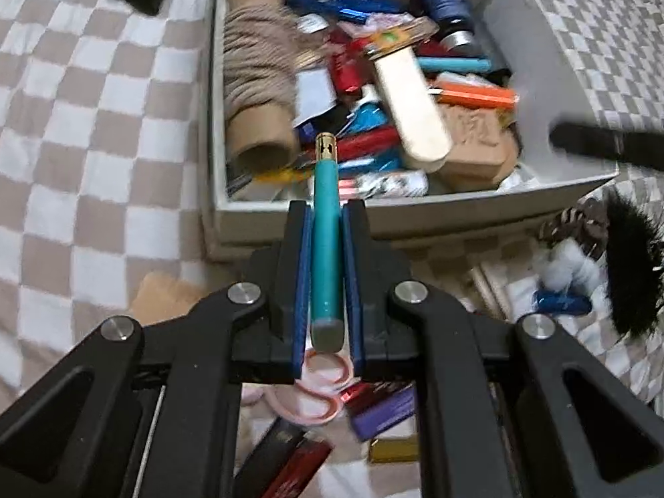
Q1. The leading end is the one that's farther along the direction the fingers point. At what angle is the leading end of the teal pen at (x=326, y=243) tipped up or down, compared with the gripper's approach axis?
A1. up by 10 degrees

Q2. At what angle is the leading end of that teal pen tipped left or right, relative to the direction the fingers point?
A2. right by 1 degree

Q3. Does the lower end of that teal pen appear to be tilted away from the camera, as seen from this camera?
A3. no

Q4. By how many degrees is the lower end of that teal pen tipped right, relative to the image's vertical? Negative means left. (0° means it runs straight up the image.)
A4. -1

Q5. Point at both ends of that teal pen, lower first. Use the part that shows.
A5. (x=325, y=352) and (x=327, y=133)

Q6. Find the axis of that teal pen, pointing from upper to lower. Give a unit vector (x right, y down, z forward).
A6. [0.00, 0.71, -0.70]

